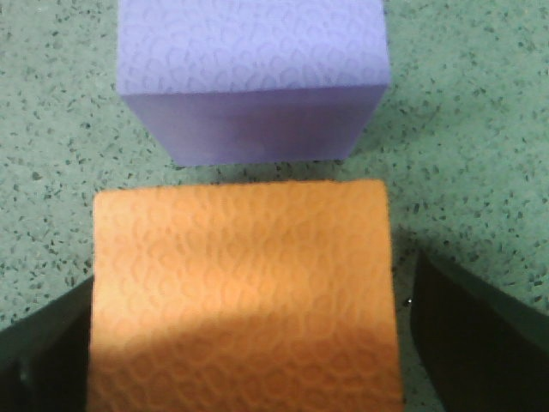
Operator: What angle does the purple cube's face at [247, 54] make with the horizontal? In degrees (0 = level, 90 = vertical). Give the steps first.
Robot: Normal (right, down, forward): x=-0.02, y=-0.15, z=-0.99
Up: x=-0.01, y=-0.18, z=-0.98
Result: 2 deg
